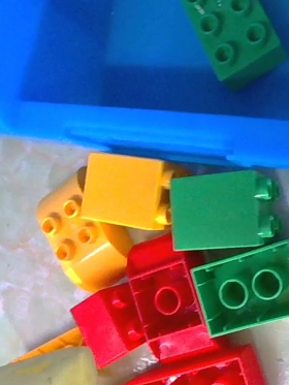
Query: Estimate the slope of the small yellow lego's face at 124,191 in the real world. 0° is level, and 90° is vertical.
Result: 1°
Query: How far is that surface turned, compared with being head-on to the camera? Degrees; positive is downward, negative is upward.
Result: -3
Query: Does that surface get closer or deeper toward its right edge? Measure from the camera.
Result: closer
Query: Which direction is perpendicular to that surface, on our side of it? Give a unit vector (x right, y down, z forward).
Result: (-0.51, -0.05, -0.86)
